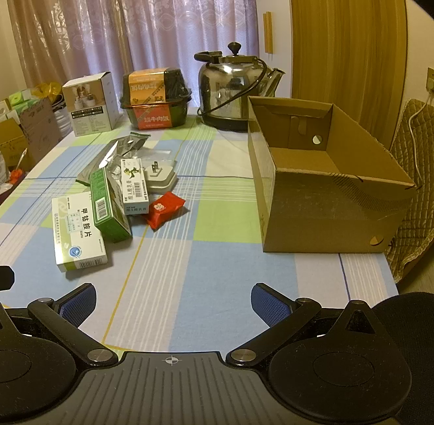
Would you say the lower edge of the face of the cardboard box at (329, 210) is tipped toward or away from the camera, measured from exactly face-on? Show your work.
Normal (right, down, forward): x=-0.05, y=0.64, z=-0.77
Result: away
